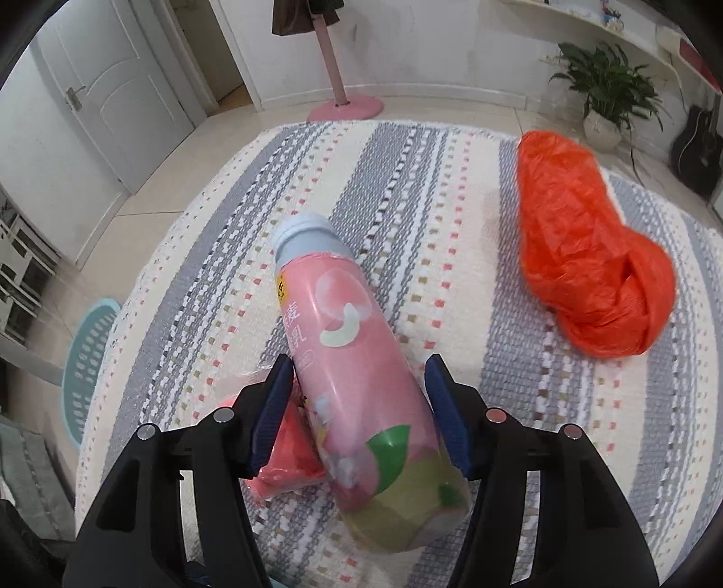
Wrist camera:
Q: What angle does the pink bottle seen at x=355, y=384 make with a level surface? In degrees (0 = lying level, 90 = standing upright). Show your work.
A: Ends: upper x=302, y=213; lower x=416, y=548
Axis, lower to upper (right, down, forward): x=-0.31, y=-0.77, z=0.56
Up: x=-0.17, y=-0.47, z=-0.87
Result: 4 degrees
